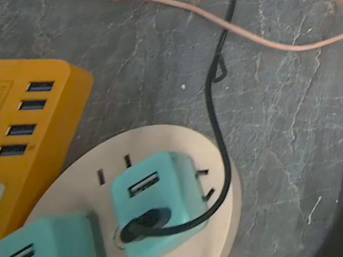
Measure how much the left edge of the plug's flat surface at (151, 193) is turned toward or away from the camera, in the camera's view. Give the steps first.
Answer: Normal (right, down, forward): (-0.30, -0.20, -0.93)
Result: 19 degrees away
